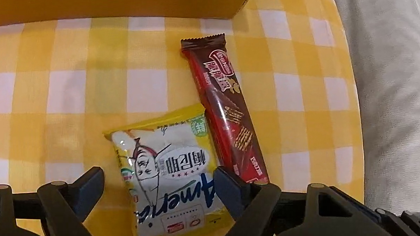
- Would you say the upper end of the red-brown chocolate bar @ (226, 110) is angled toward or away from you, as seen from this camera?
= Away.
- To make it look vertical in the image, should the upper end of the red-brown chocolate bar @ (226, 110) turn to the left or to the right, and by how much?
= Turn it right by 19 degrees.
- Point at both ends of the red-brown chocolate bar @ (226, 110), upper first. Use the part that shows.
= (197, 33) and (251, 188)
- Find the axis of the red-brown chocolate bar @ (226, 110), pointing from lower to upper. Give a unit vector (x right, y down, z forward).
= [-0.32, -0.94, 0.15]
